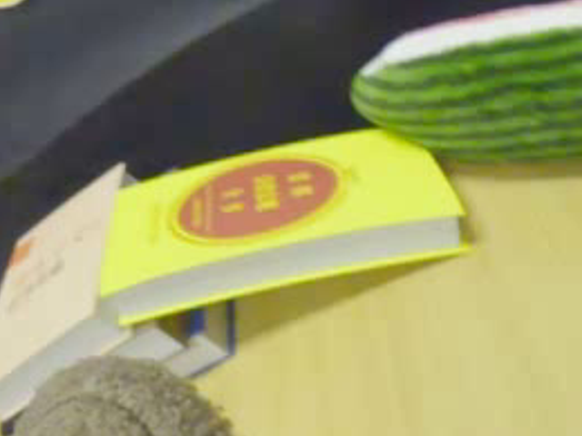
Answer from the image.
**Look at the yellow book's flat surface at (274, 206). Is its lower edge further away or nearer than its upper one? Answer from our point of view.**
nearer

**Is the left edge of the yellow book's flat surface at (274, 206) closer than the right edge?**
no

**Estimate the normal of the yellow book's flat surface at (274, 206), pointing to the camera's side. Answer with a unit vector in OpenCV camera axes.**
x=-0.28, y=-0.81, z=-0.51

